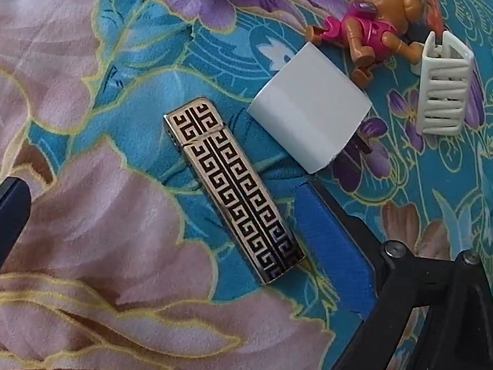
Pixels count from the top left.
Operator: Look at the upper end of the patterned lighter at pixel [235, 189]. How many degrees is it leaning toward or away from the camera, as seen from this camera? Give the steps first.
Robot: Ends: upper [186, 102]; lower [283, 275]
Axis, lower to upper (right, down, forward): (-0.50, -0.87, -0.01)
Result: 0°.
